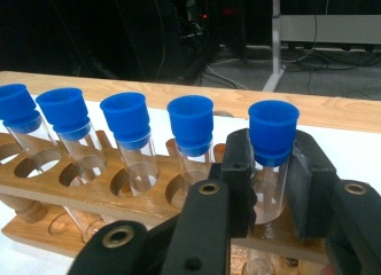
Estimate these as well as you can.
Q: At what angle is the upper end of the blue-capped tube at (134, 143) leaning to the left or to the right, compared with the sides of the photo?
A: 16 degrees left.
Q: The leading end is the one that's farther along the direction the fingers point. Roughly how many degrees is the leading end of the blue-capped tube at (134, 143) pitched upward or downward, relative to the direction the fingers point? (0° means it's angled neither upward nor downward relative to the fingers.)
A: 71 degrees down.
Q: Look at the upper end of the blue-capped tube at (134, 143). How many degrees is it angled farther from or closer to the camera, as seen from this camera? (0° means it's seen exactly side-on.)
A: 37 degrees closer.
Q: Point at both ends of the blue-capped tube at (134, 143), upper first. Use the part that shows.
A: (119, 93) and (148, 191)
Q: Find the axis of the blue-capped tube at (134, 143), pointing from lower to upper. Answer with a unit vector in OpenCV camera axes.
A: (-0.09, -0.80, -0.59)
